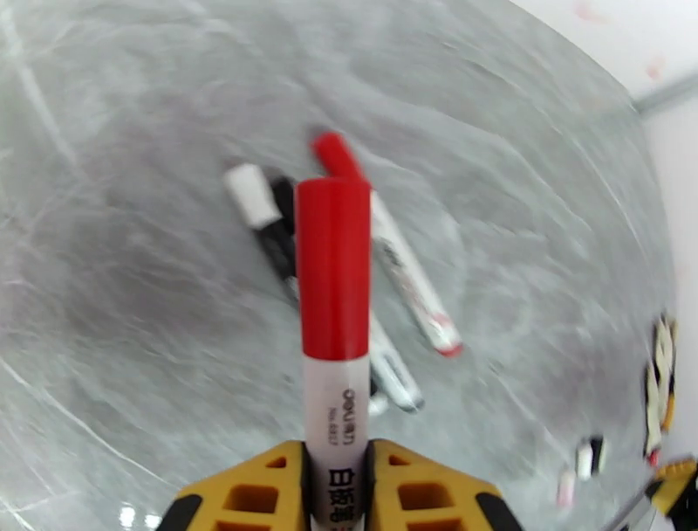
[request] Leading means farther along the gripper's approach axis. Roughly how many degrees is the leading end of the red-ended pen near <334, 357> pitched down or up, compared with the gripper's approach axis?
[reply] 67° up
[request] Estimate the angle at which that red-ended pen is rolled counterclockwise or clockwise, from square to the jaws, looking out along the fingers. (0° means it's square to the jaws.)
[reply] 0°
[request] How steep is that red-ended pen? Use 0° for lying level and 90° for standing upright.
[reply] 11°
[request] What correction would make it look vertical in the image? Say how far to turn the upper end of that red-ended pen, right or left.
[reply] 0°
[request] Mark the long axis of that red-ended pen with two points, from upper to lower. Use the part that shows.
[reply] <335, 177> and <334, 530>
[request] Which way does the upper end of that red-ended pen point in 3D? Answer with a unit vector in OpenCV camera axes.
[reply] [0.01, -1.00, -0.05]
